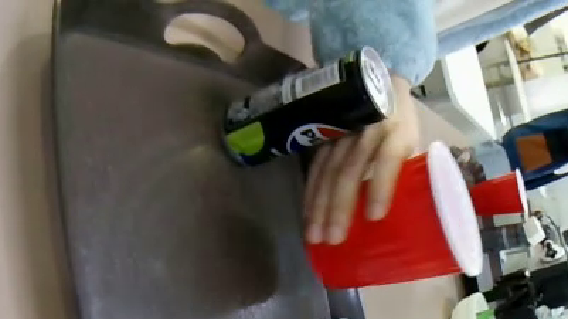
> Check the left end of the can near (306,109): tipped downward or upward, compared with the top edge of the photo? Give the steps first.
Ends: left (225,146); right (390,78)
Result: down
